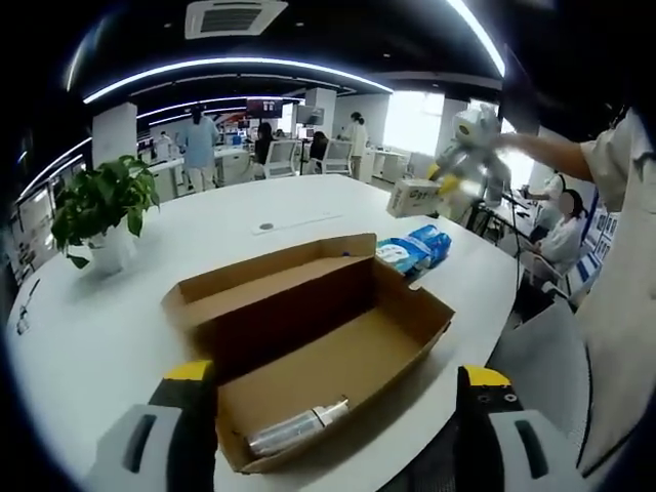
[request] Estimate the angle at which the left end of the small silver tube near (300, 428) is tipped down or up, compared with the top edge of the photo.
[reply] 24° down
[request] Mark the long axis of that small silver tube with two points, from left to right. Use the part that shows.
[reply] (249, 447) and (349, 402)
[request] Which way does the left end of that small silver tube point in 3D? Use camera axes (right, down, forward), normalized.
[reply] x=-0.84, y=0.17, z=-0.51
